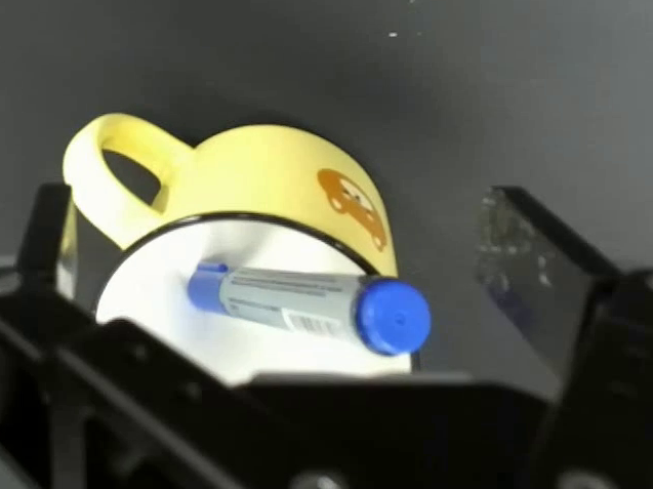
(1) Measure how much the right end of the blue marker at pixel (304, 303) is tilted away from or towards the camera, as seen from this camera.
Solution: towards by 57 degrees
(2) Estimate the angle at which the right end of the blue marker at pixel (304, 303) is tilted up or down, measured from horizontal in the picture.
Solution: down by 8 degrees
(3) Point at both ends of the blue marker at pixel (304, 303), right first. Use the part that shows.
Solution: (430, 321) and (187, 286)
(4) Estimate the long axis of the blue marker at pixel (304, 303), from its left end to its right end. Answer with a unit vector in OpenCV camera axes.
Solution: x=0.59, y=0.00, z=-0.81
